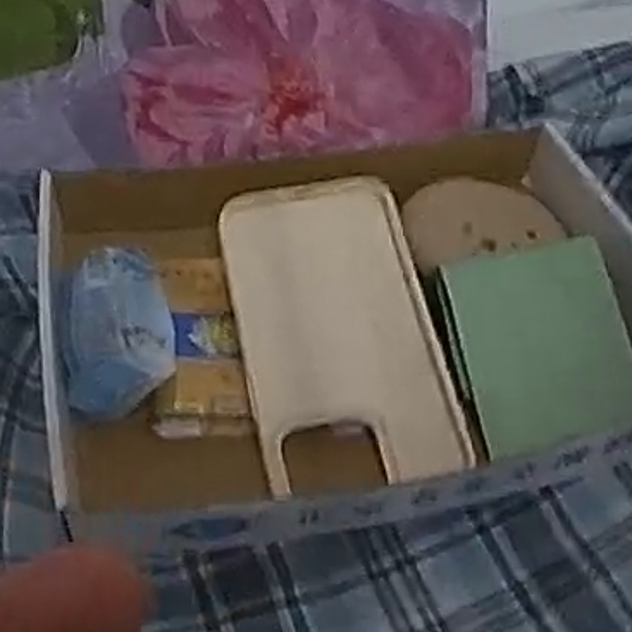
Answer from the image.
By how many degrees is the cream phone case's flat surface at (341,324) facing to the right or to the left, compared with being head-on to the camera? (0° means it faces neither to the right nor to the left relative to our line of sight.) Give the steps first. Normal (right, down, forward): (0.04, -0.38, -0.92)
Result: right by 4 degrees
